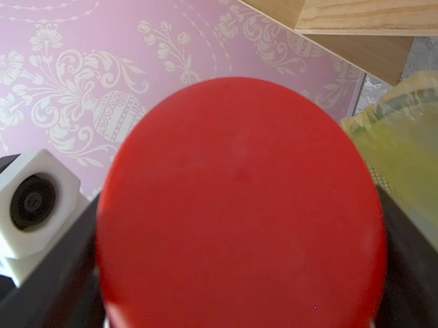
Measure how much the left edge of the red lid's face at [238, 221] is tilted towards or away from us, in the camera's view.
5 degrees towards us
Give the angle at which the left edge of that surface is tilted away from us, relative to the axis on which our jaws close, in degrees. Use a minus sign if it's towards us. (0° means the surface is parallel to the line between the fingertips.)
-4
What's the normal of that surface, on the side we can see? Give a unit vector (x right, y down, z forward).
x=0.03, y=-0.24, z=-0.97
